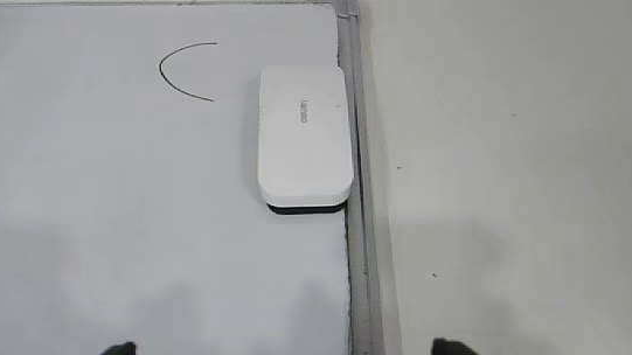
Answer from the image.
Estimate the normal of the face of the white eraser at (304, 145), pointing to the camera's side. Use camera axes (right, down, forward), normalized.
x=0.00, y=-0.67, z=-0.74
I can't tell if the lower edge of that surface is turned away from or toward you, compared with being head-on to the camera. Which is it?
Toward.
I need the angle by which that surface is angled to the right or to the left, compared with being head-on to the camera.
1 degree left.
